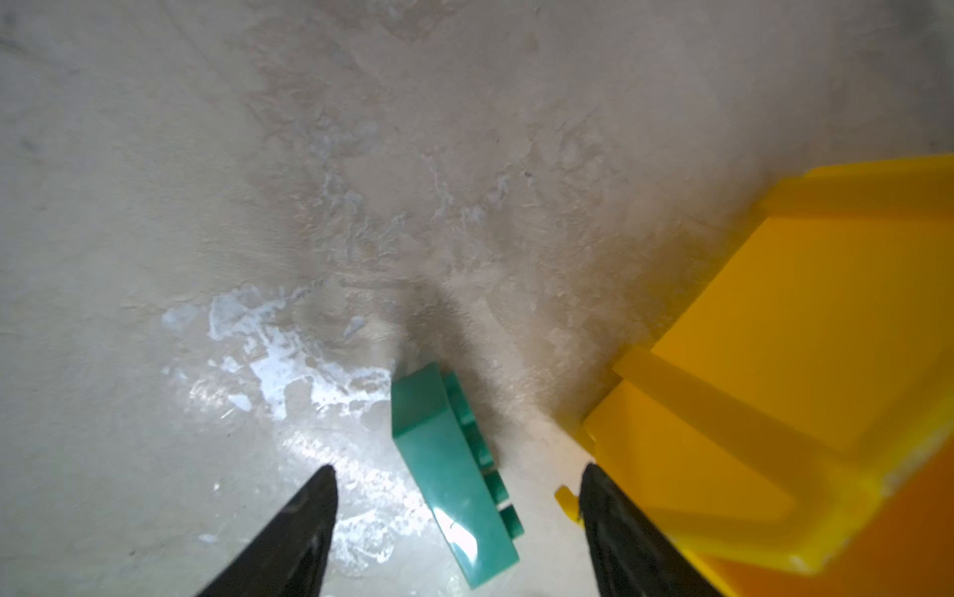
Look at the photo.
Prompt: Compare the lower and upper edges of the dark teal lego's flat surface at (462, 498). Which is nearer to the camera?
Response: the upper edge

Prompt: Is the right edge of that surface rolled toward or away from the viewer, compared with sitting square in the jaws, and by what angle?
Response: 10 degrees away from the viewer

